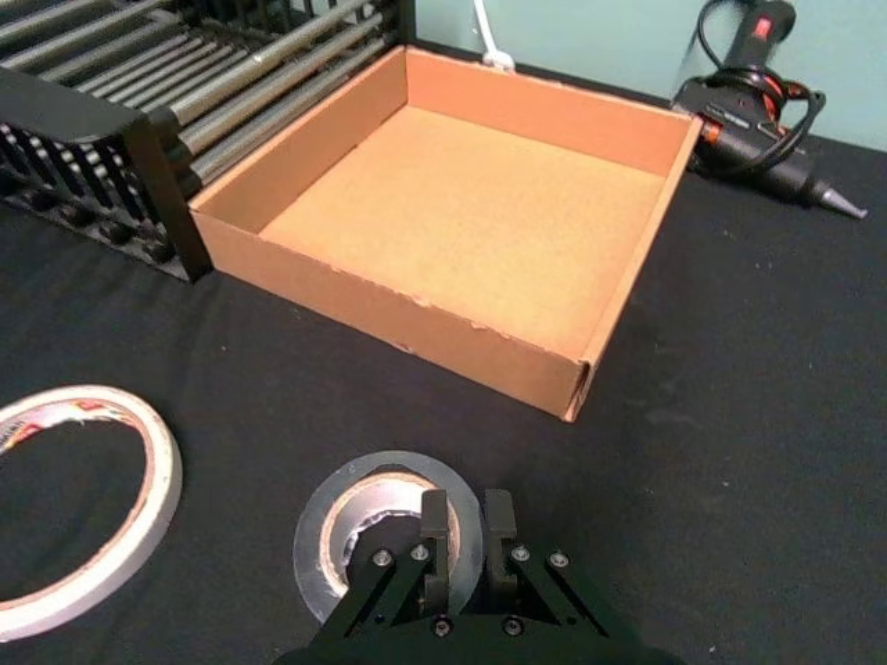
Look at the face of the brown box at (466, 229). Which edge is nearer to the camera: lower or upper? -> The lower edge.
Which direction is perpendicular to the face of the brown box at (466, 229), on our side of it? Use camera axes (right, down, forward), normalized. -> (0.00, -0.65, -0.76)
